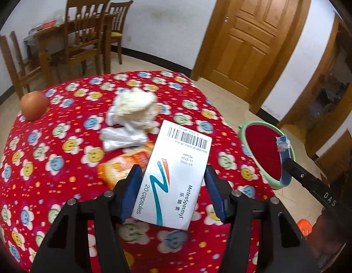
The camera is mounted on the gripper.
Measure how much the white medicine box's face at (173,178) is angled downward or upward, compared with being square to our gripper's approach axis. upward by 34°
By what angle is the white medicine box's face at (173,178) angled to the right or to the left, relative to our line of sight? to the right by 12°
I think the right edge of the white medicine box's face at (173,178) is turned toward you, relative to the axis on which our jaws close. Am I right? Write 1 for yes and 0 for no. 0
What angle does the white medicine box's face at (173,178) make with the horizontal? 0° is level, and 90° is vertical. 22°
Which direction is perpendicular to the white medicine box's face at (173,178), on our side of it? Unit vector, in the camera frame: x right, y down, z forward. [0.23, -0.28, -0.93]
